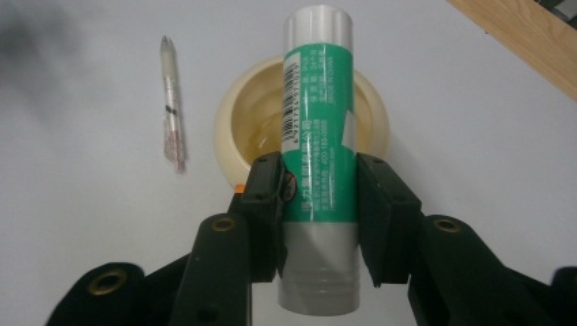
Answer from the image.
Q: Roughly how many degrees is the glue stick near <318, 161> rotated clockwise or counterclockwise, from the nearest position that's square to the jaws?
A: 0 deg
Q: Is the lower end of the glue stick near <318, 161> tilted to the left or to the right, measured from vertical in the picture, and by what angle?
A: 0 deg
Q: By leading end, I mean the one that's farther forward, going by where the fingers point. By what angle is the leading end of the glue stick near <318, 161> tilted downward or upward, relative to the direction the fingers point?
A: upward by 64 deg
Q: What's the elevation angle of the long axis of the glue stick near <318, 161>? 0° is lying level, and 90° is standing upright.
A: 11 deg
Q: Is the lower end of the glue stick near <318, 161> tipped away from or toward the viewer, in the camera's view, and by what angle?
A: toward the viewer by 11 deg
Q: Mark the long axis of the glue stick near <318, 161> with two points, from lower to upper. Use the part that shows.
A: <318, 314> and <317, 5>
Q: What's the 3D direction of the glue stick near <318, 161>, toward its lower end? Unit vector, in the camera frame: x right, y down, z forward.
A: x=-0.01, y=0.99, z=-0.15
